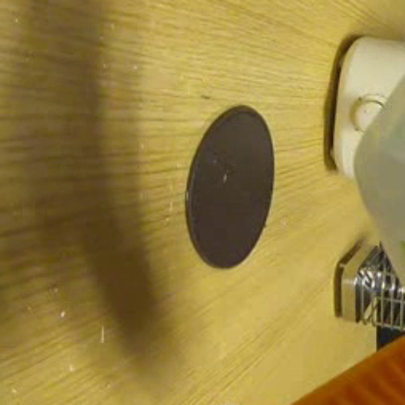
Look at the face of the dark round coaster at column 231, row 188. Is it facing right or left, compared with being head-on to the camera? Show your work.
Normal (right, down, forward): (0.80, 0.21, -0.57)
Result: right
